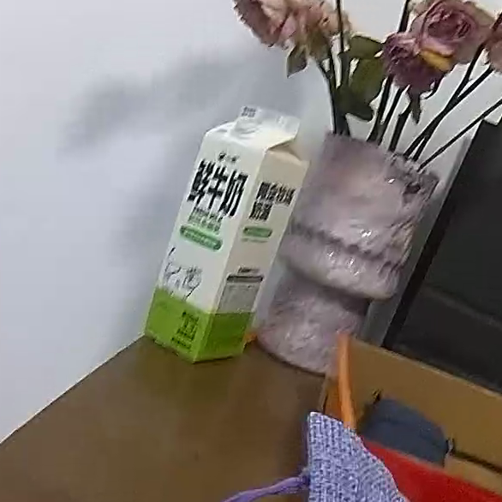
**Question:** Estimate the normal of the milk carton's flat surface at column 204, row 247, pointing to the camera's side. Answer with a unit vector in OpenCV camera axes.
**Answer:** (-0.57, -0.05, -0.82)

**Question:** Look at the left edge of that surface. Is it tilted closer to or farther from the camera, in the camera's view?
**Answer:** farther

